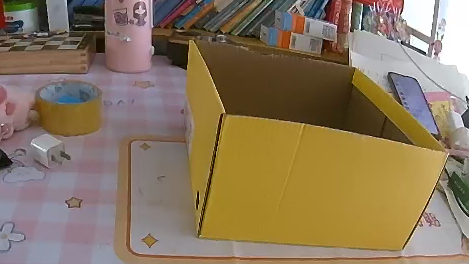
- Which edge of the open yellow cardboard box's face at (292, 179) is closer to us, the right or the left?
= left
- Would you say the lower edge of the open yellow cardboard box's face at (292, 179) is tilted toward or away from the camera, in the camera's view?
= away
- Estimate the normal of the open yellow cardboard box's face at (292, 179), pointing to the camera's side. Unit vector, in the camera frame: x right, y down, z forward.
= (0.18, 0.47, -0.86)
